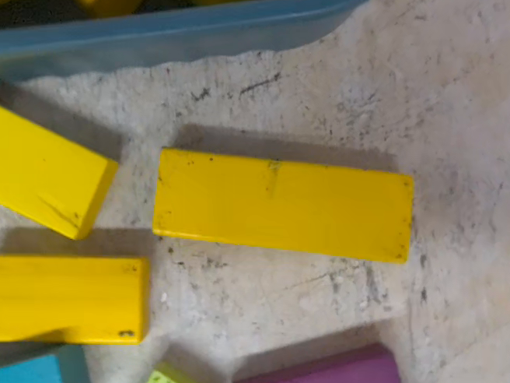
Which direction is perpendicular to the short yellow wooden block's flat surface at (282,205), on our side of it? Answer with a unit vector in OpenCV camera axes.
[0.01, -0.06, -1.00]
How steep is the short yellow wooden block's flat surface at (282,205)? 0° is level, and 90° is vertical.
0°
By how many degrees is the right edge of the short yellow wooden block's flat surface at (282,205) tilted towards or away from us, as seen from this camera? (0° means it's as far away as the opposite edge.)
away by 4°
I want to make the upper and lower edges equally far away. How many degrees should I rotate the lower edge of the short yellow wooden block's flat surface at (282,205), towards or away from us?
turn it away from us by 2°
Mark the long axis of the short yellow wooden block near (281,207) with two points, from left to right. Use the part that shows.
(155,190) and (411,225)
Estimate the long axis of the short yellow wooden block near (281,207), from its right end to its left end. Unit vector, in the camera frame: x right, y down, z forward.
[-0.99, -0.13, -0.01]
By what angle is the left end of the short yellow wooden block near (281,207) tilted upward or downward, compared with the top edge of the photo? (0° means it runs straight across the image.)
up by 8°
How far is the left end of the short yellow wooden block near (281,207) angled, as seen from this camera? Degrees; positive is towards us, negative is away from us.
4
